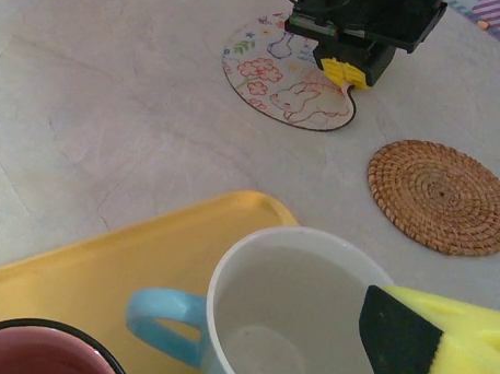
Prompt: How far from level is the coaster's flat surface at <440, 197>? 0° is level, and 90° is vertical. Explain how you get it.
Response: Normal (right, down, forward): [0.20, -0.57, -0.80]
Up: [0.20, -0.57, -0.79]
Result: 0 deg

